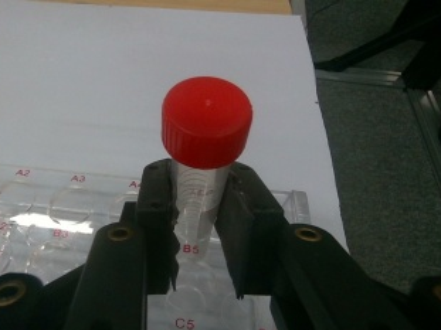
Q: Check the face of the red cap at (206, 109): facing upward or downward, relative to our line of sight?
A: up
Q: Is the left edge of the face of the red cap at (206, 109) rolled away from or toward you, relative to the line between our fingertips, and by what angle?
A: toward by 1 degree
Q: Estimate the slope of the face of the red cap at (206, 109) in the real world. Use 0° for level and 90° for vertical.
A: 4 degrees
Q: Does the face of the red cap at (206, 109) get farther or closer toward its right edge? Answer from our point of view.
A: farther
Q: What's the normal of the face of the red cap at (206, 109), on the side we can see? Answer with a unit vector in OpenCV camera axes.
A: (0.18, -0.53, -0.83)
